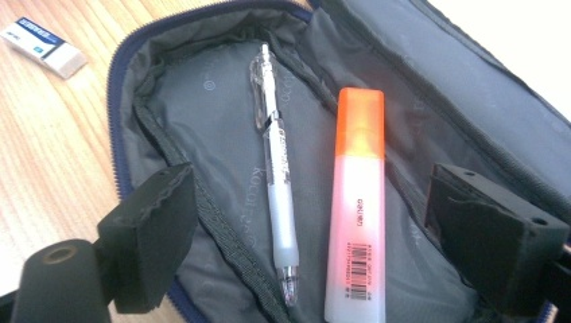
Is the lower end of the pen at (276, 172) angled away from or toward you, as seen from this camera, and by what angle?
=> 27° toward
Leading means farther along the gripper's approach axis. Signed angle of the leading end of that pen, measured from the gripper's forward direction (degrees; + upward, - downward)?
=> 47
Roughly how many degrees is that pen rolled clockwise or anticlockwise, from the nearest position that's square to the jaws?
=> 11° anticlockwise
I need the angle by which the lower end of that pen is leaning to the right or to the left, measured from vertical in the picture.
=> 8° right
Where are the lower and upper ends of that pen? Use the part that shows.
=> (294, 305) and (259, 44)
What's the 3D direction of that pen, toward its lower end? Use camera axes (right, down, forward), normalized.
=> [0.13, 0.90, -0.41]
